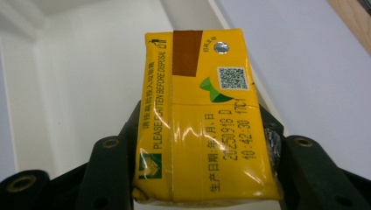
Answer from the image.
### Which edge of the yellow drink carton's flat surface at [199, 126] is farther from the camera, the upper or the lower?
upper

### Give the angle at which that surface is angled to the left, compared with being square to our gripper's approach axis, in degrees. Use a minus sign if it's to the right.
3

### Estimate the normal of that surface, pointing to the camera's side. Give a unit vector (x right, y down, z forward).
[-0.03, -0.39, -0.92]

